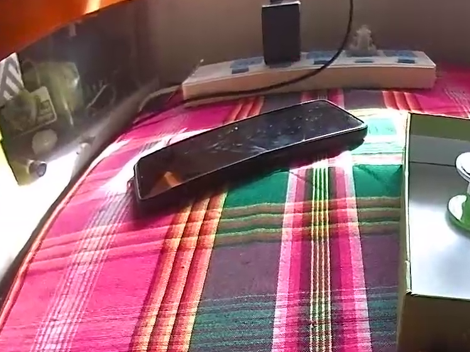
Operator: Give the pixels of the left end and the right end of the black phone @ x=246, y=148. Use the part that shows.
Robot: x=133, y=192 and x=364, y=118
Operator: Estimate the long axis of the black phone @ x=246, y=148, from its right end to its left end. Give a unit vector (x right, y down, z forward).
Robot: [-0.94, 0.30, -0.15]
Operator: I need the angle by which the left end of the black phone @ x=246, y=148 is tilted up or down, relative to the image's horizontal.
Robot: down by 18°
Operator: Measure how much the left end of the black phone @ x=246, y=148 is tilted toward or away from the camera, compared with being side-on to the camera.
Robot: toward the camera by 12°
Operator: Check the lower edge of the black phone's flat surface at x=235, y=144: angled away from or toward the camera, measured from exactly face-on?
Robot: toward the camera
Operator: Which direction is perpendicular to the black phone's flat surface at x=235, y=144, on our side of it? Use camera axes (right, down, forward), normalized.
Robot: [-0.21, -0.85, -0.48]
